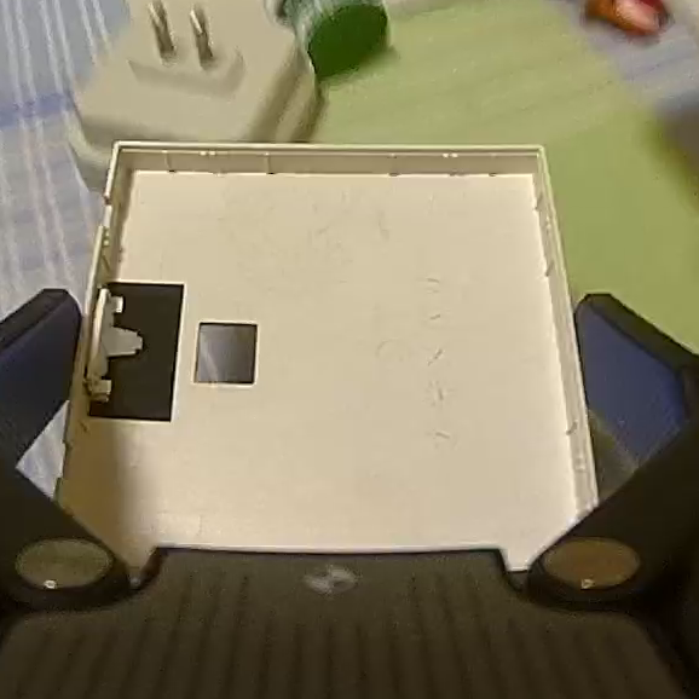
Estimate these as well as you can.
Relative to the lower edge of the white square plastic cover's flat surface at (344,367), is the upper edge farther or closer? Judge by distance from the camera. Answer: farther
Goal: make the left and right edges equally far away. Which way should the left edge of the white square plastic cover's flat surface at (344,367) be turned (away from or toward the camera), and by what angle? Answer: turn it toward the camera by 1 degree
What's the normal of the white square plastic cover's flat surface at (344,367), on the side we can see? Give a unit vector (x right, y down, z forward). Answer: x=-0.02, y=-0.41, z=-0.91
